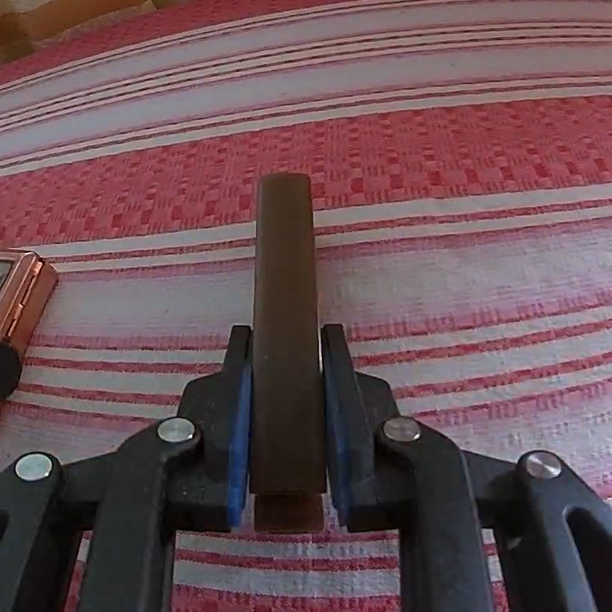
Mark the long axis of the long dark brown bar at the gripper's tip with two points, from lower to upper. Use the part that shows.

column 286, row 533 and column 286, row 172

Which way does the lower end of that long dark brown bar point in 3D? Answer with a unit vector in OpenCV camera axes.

[0.02, 0.86, -0.50]

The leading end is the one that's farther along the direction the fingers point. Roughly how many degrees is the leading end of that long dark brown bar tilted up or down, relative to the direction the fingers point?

34° up

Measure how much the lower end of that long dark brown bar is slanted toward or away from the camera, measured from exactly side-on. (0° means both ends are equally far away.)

29° toward

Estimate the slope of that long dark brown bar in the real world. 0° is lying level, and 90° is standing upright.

1°

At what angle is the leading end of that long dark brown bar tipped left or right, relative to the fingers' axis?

0°

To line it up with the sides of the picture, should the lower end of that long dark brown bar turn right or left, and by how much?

0°

